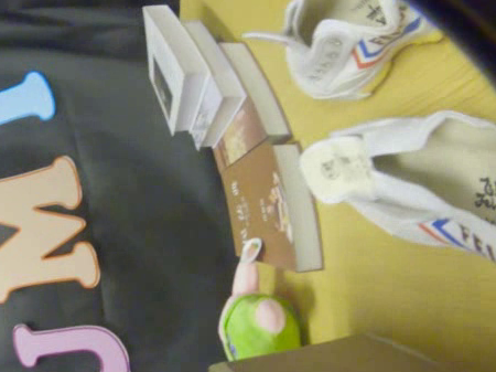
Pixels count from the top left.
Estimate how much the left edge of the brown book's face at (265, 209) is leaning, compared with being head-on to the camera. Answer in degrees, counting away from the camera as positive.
70
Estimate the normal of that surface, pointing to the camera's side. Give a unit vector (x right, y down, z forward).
x=-0.95, y=0.10, z=-0.31
